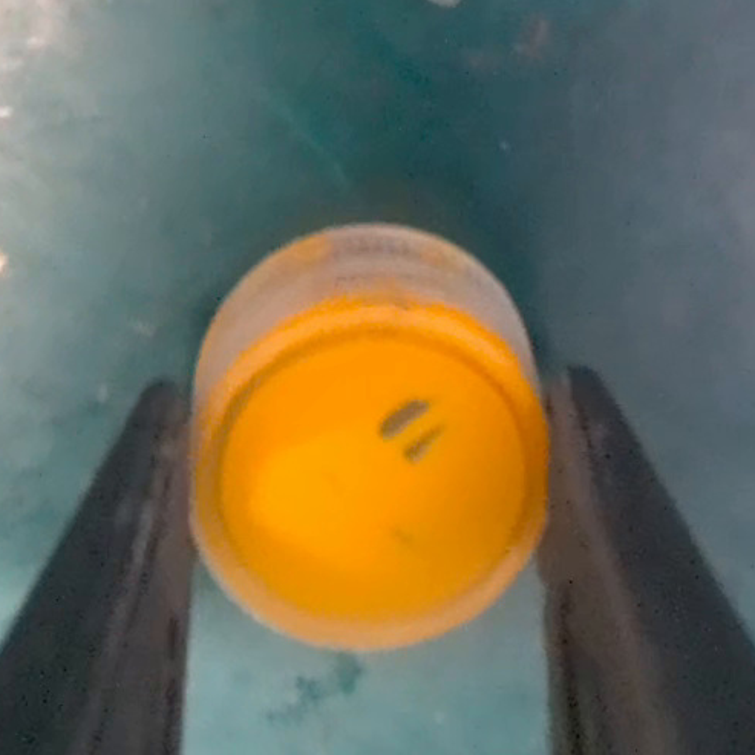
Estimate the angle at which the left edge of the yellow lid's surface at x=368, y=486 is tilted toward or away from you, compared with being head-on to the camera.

Toward by 2 degrees.

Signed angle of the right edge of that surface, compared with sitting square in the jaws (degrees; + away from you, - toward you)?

1

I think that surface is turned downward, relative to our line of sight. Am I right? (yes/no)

Yes.

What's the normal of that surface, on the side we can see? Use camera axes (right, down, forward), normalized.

x=0.03, y=0.56, z=-0.83

